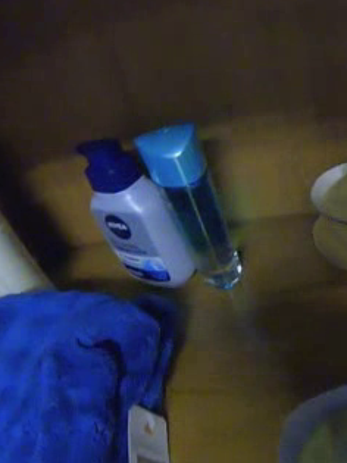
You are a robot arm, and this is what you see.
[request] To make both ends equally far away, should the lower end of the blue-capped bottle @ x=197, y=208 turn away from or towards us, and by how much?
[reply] Turn it towards us by 35°.
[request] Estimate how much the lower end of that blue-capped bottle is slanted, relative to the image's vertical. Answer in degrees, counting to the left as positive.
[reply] -25
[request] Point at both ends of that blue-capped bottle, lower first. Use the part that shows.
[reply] x=235, y=288 and x=161, y=127
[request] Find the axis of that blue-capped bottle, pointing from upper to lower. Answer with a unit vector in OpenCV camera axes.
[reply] [0.36, 0.73, 0.58]
